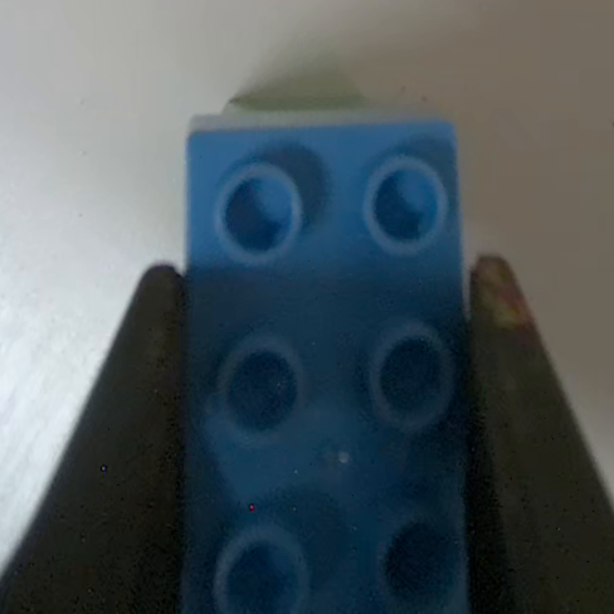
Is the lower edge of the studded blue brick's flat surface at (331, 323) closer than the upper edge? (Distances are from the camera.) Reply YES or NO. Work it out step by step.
Normal (right, down, forward): x=0.01, y=0.25, z=-0.97
Result: NO
